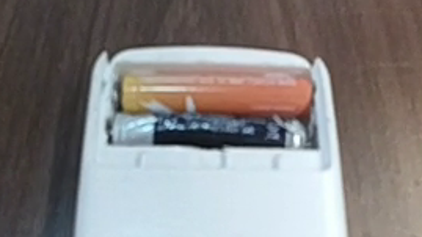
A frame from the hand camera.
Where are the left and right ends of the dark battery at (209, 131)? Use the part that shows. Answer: (112, 129) and (307, 136)
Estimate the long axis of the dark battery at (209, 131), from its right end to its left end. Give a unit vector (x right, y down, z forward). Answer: (-1.00, -0.04, -0.05)
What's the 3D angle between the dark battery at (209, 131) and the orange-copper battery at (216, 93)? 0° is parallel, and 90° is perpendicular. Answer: 2°
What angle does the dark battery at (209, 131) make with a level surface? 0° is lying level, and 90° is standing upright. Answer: 0°
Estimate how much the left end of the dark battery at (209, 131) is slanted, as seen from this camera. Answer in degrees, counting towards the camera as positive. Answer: 3
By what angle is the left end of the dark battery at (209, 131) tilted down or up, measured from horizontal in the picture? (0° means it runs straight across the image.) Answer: up by 2°
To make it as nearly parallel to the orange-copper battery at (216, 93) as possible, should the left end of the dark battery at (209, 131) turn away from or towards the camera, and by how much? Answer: turn it away from the camera by 2°
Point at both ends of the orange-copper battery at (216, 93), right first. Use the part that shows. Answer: (312, 96) and (119, 92)
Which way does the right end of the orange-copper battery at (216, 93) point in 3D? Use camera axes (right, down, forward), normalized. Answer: (1.00, 0.02, 0.03)
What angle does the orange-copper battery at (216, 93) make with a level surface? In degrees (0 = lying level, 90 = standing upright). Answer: 2°
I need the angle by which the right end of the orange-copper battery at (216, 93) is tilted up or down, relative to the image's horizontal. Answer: down by 1°
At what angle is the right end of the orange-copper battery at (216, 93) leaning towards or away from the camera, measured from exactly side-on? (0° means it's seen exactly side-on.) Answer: away by 2°
